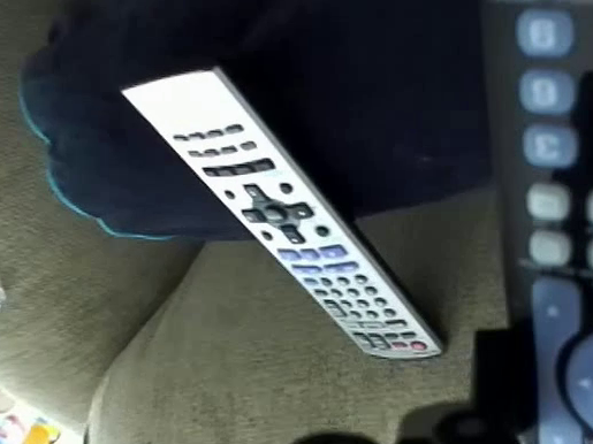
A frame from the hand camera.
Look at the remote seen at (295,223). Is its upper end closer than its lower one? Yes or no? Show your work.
Ends: upper (153,66); lower (424,367)
Axis, lower to upper (right, down, forward): [-0.57, -0.65, -0.50]
Result: yes

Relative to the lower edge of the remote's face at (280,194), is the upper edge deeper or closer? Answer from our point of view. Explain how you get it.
Normal (right, down, forward): [-0.36, 0.75, -0.56]
Result: closer

